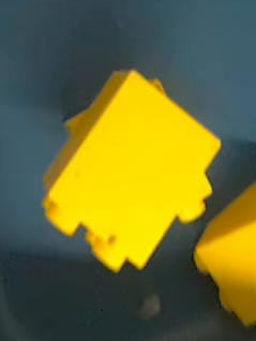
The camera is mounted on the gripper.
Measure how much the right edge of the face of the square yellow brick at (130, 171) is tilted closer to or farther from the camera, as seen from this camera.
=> 11° farther
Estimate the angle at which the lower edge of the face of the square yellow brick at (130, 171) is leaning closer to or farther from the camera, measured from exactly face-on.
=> 7° farther
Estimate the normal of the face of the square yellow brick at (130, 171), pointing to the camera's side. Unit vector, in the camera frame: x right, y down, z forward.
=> (0.19, 0.13, -0.97)
